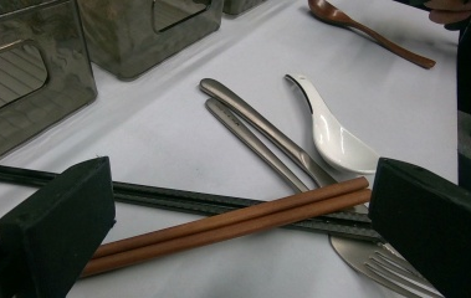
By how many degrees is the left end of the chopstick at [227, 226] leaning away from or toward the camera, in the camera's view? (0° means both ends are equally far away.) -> 16° toward.
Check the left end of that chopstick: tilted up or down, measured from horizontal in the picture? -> Down.
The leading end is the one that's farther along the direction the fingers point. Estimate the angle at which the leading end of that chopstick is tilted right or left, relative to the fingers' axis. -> 73° right.
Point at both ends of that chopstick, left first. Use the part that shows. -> [81, 264] and [368, 187]
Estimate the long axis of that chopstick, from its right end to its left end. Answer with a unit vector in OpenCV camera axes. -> [-0.94, 0.19, -0.30]
